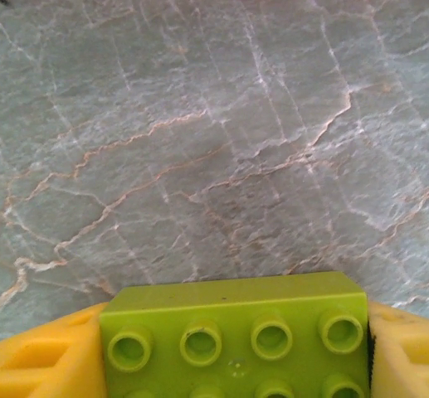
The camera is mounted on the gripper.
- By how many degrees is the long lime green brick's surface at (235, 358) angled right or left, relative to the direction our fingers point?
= 2° right.
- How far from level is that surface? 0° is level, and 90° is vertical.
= 2°.
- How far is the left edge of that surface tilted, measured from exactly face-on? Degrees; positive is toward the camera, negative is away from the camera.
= 0
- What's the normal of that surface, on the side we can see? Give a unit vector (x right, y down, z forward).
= [-0.06, 0.04, -1.00]
